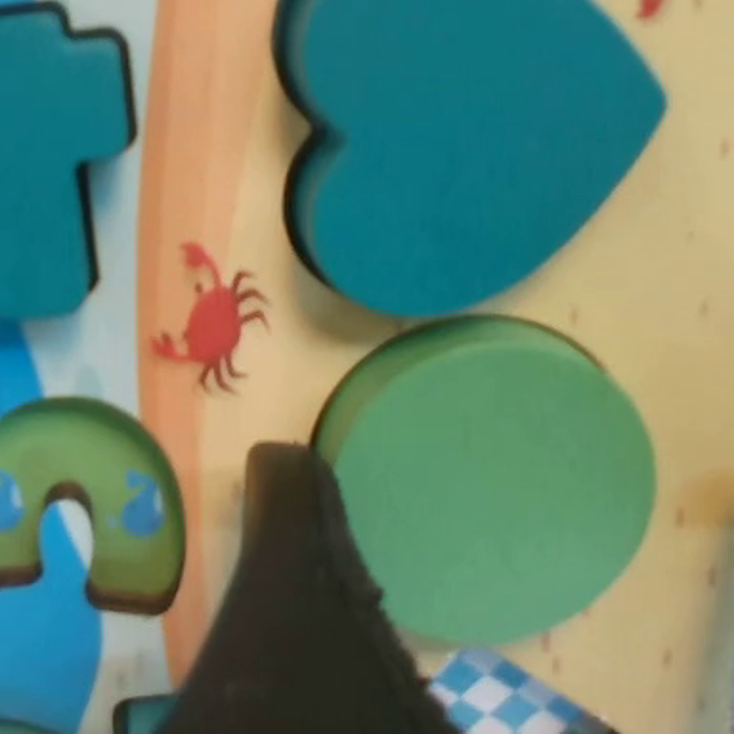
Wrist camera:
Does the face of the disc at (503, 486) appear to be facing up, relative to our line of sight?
Nope

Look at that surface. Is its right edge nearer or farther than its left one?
Farther

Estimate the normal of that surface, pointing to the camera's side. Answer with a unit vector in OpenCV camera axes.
x=0.19, y=0.33, z=-0.92

